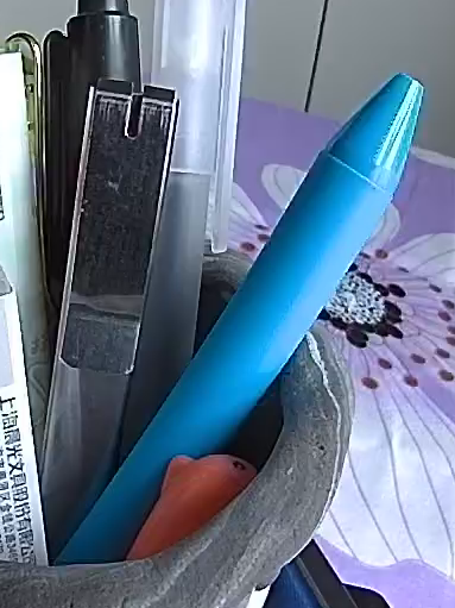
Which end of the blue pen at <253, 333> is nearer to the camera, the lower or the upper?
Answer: The upper end.
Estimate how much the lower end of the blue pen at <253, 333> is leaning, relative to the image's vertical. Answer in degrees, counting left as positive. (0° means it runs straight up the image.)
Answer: 35
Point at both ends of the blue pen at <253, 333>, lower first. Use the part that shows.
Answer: <71, 575> and <416, 81>
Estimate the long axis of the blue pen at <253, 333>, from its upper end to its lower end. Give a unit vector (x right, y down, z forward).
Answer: [-0.56, 0.81, 0.19]
